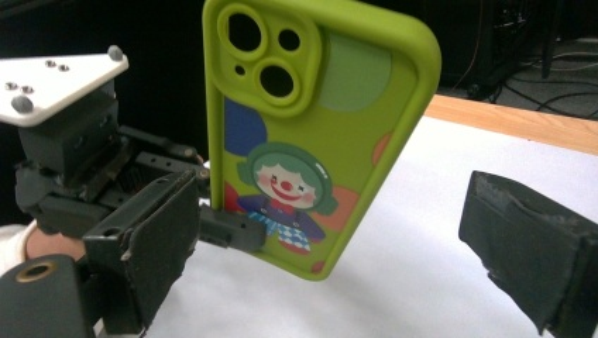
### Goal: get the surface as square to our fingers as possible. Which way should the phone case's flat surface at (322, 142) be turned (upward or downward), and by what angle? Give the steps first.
Normal (right, down, forward): x=-0.34, y=0.65, z=-0.68
Fingers: x=-0.01, y=-0.31, z=0.95
Result: turn it 26 deg up

